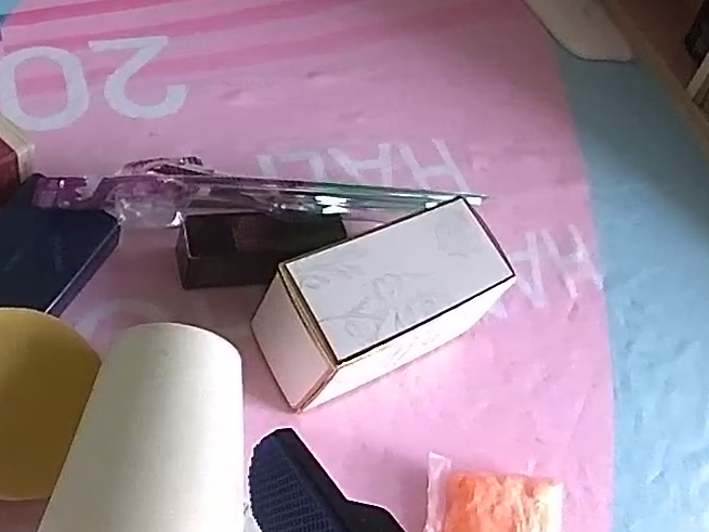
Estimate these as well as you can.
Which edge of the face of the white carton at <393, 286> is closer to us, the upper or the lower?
The lower edge
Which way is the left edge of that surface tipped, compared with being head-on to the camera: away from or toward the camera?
Toward the camera
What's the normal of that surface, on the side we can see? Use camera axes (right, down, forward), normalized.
(0.35, -0.53, -0.77)
